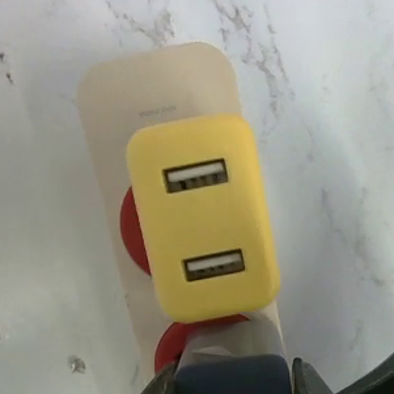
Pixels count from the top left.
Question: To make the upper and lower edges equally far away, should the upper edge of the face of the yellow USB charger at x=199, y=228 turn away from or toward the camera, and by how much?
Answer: Turn it away from the camera by 8 deg.

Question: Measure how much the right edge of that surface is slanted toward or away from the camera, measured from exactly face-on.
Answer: Toward the camera by 1 deg.

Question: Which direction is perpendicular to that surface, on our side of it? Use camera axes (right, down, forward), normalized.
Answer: (-0.02, 0.07, -1.00)

